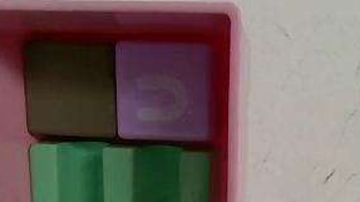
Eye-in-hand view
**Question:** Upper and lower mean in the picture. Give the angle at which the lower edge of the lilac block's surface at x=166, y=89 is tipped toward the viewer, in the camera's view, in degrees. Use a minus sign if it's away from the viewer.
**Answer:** -6

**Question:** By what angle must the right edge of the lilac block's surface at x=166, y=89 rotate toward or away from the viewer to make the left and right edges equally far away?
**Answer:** turn it away from the viewer by 14°

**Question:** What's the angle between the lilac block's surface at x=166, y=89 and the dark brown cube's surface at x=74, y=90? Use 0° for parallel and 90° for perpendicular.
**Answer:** 4°

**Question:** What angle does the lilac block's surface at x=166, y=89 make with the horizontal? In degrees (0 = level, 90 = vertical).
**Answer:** 48°

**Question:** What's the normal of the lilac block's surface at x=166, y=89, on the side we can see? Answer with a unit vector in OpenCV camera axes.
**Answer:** x=-0.22, y=0.12, z=-0.97

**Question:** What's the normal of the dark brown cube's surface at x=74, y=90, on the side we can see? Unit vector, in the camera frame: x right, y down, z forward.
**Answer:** x=-0.15, y=0.11, z=-0.98

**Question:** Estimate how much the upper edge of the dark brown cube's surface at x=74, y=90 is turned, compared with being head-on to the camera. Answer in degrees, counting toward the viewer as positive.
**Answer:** 6

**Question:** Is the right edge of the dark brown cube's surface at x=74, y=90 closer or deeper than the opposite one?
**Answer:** closer

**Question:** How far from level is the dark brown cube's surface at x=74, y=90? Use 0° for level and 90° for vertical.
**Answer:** 44°

